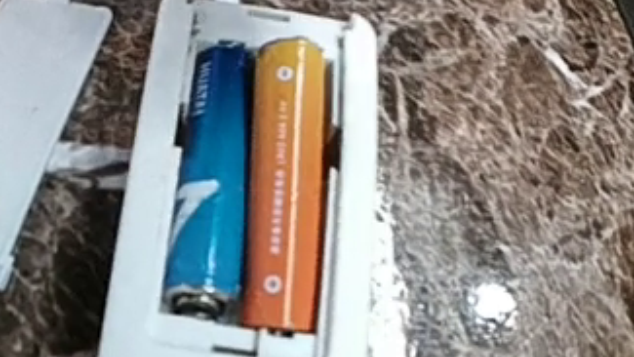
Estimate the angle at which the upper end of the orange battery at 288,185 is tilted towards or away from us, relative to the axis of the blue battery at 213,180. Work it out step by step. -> Ends: upper 293,39; lower 279,330
Axis, lower to upper (right, down, forward): (0.04, -0.90, 0.43)
Other ends: upper 224,42; lower 202,318
Other axis, lower to upper: (0.03, -0.88, 0.47)
Result: Towards by 3°.
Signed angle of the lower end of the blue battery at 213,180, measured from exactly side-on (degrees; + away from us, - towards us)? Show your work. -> Ends: lower 202,318; upper 224,42
Axis, upper to lower (right, down, forward): (-0.03, 0.88, -0.47)
Result: -29
